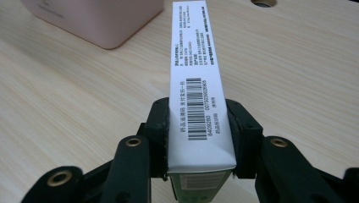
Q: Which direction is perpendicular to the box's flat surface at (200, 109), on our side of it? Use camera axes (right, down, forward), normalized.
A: (-0.04, -0.56, -0.83)
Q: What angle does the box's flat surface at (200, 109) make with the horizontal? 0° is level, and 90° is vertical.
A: 2°
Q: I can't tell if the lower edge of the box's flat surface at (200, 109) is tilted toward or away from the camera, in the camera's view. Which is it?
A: Toward the camera
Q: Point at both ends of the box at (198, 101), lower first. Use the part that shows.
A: (204, 202) and (191, 0)
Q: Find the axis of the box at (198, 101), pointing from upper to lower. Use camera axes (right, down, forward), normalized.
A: (0.00, 0.83, -0.55)
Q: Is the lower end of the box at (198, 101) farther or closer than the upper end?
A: Closer
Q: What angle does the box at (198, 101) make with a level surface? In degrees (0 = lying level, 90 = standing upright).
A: 0°
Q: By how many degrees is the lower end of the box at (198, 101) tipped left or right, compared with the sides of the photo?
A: Right by 4°
